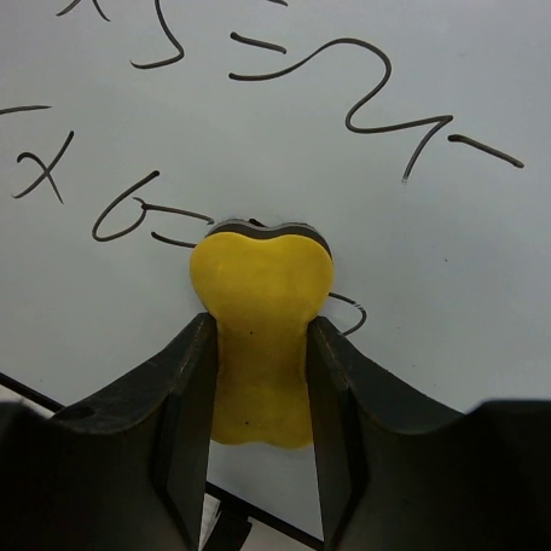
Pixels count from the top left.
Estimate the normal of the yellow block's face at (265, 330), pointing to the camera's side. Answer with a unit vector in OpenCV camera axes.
x=-0.06, y=0.33, z=-0.94
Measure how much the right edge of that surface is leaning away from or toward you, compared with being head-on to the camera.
Toward by 5°
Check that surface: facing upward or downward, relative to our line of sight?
Down
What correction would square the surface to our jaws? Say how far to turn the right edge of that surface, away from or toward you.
Turn it away from me by 5°
